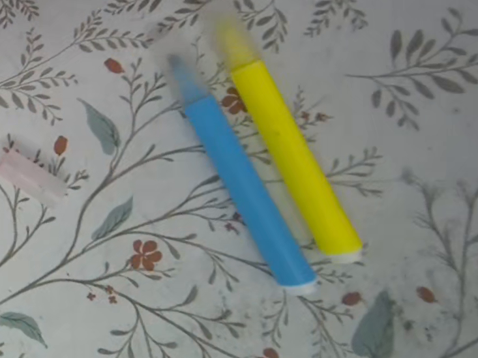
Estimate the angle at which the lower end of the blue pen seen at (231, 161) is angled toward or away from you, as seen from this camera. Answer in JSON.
{"direction": "away", "degrees": 6}
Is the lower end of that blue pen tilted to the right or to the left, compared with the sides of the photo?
right
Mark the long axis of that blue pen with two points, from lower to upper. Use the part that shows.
(301, 288) and (171, 53)
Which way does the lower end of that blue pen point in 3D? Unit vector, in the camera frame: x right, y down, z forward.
(0.41, 0.90, 0.13)
